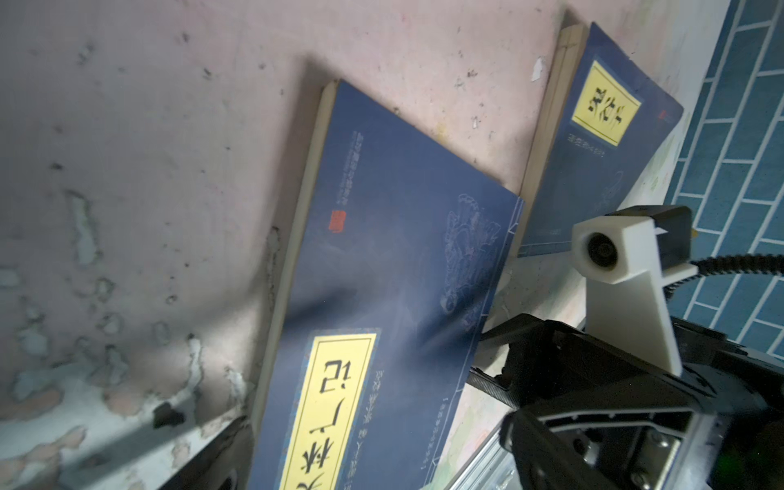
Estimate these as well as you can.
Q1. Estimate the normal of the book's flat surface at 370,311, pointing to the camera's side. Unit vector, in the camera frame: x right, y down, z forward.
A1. x=0.61, y=0.22, z=-0.76

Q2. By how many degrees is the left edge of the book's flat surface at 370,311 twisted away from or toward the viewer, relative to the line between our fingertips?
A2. 35 degrees toward.

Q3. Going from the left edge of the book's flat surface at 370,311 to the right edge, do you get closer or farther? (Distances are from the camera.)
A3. Farther.

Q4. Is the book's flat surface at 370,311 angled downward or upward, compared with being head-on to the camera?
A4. Down.

